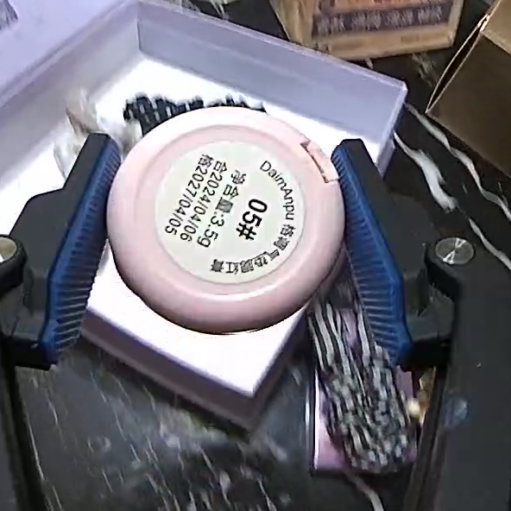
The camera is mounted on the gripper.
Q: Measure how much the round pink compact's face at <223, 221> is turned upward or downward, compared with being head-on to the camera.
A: 14° up
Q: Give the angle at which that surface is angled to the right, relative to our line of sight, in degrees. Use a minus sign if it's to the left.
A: 0
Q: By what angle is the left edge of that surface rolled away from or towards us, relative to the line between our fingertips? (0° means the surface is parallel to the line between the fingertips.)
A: 1° away
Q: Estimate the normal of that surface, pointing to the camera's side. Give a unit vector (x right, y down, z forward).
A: [0.06, -0.17, -0.98]
